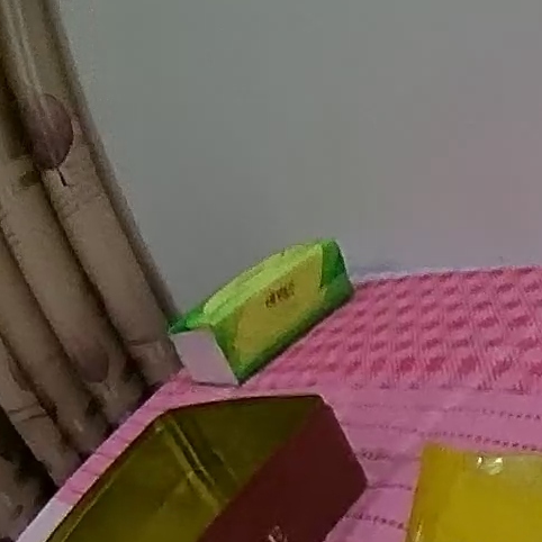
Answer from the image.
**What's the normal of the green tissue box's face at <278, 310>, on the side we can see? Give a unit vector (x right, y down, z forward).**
(0.48, -0.10, -0.87)

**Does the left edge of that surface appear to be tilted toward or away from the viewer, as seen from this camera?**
toward

